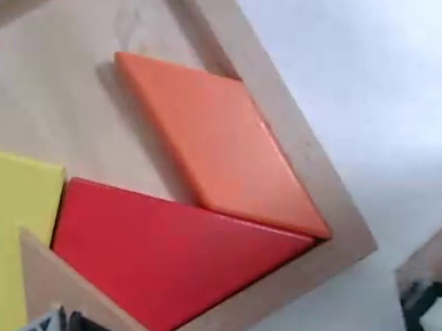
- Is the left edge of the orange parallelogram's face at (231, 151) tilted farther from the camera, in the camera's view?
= no
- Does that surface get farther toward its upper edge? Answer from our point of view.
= yes
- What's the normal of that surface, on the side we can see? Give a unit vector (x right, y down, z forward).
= x=0.29, y=-0.13, z=-0.95
